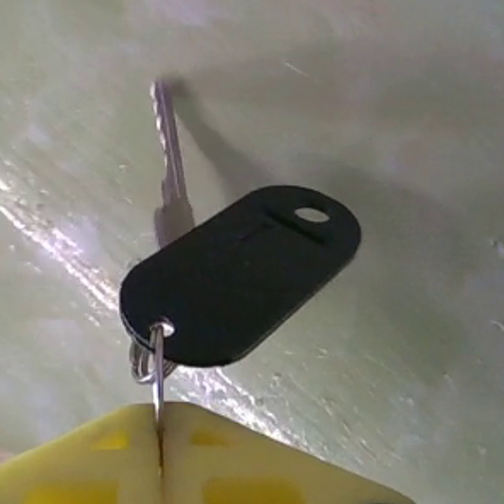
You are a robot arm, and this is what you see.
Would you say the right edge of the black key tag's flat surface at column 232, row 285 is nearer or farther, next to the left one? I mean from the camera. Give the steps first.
Normal (right, down, forward): x=0.21, y=-0.69, z=-0.70
Result: farther

